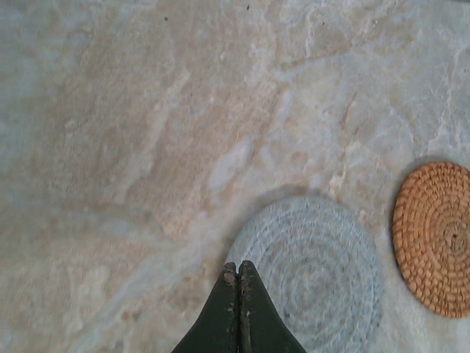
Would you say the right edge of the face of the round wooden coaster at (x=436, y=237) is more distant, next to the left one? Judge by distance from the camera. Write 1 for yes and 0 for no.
1
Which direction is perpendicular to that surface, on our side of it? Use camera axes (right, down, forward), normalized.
(0.35, -0.14, -0.93)
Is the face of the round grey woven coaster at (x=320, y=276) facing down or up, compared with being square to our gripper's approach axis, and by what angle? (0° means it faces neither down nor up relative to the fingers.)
up by 36 deg
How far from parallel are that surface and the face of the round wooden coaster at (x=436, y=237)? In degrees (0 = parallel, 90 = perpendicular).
1 deg
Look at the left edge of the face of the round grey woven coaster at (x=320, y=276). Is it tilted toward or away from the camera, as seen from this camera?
toward
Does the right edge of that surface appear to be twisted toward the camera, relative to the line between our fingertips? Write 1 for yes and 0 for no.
0
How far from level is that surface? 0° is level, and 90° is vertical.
0 deg
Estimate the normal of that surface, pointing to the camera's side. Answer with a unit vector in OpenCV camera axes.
(0.33, -0.14, -0.93)
